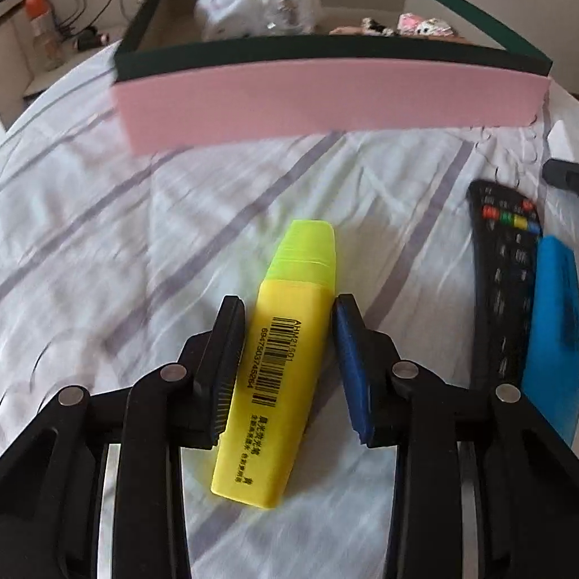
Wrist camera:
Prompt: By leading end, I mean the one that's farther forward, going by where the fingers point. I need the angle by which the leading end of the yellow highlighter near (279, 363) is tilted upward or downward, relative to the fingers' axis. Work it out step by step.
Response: Ends: upper (311, 218); lower (243, 503)
Axis, lower to upper (right, down, forward): (0.21, -0.90, 0.39)
Fingers: (-0.02, -0.46, 0.89)
Result: 40 degrees upward

